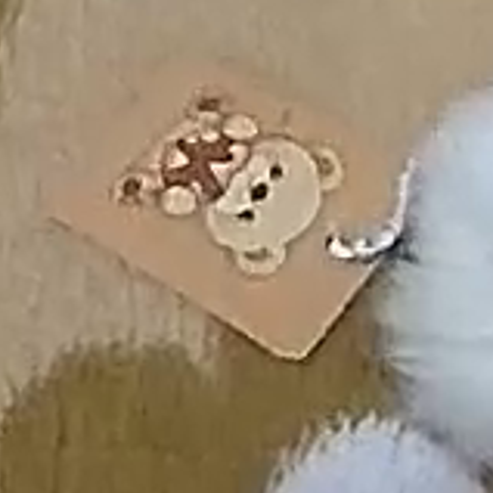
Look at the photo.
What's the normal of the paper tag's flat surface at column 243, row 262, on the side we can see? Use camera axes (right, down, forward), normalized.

[-0.15, -0.50, -0.85]

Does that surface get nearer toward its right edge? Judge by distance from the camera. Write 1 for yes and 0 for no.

1

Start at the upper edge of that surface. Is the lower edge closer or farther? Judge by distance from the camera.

closer

